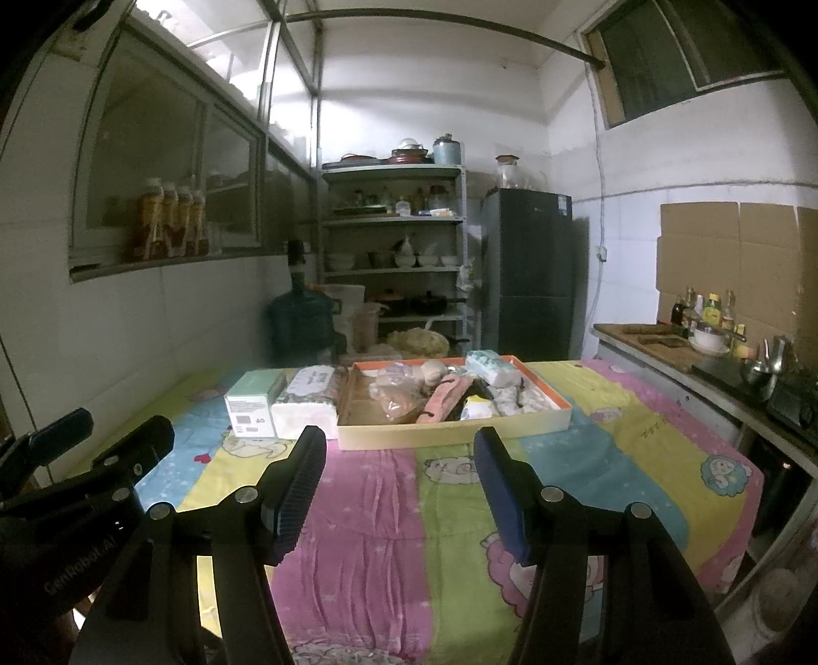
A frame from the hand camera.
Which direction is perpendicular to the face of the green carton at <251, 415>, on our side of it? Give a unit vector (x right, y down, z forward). [0.11, 0.22, -0.97]
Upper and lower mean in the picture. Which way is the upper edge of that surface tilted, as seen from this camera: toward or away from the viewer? toward
